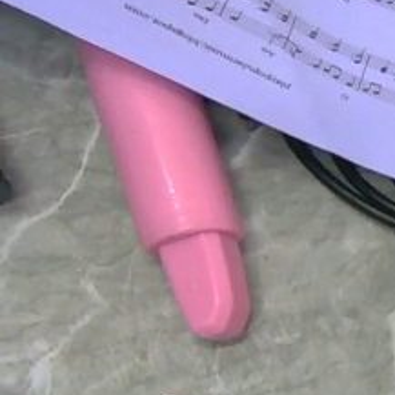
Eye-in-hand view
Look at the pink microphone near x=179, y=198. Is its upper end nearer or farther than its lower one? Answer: Farther
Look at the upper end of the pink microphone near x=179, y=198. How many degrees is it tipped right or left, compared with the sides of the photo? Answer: Left by 19°
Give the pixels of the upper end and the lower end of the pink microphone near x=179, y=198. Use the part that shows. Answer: x=125, y=40 and x=226, y=340
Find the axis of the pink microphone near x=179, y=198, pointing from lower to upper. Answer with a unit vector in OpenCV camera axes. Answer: [-0.22, -0.93, 0.29]
